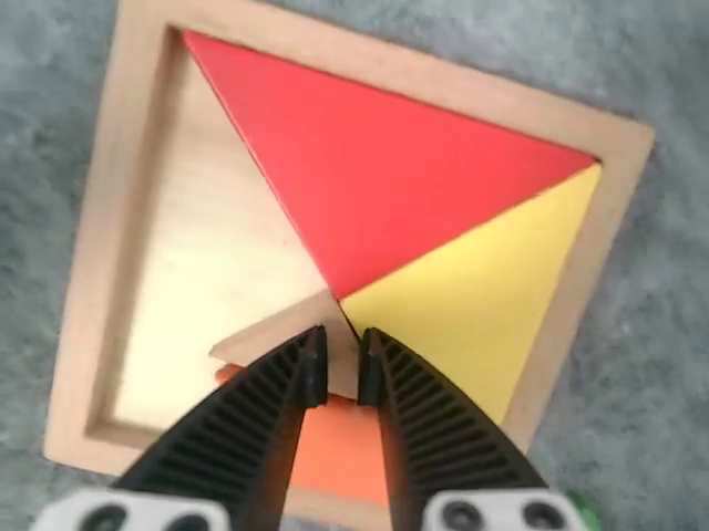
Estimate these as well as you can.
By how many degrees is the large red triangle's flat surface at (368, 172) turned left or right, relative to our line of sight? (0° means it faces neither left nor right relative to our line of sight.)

1° right.

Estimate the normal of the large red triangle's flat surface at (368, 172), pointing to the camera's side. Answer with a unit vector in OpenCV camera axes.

(-0.01, 0.26, -0.97)

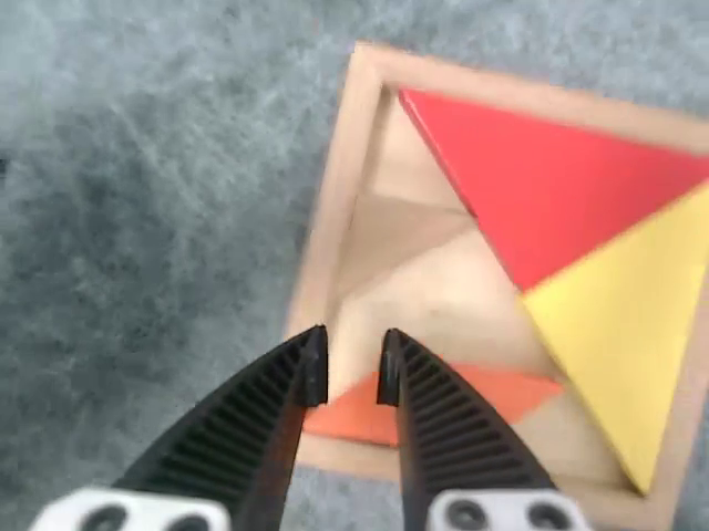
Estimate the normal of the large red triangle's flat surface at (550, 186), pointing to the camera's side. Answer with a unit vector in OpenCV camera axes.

(0.03, 0.02, -1.00)

